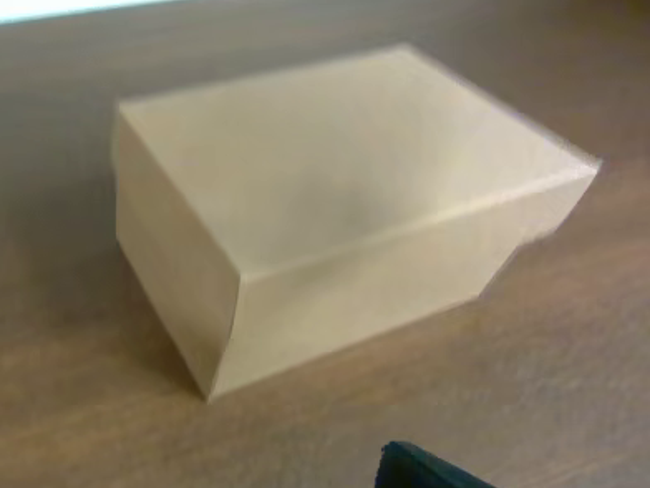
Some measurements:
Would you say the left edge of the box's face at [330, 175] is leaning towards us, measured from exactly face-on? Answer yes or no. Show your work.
Normal (right, down, forward): [0.27, -0.70, -0.66]
Result: Yes
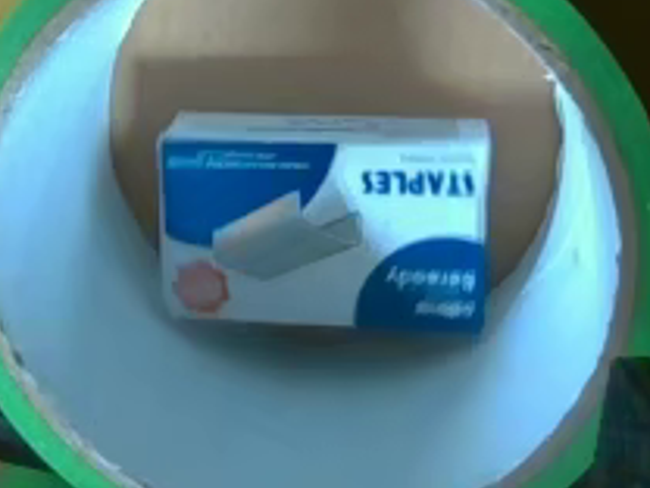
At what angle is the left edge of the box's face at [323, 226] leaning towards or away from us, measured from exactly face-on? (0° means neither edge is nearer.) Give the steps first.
Normal (right, down, forward): [-0.10, 0.38, -0.92]
Result: 6° away
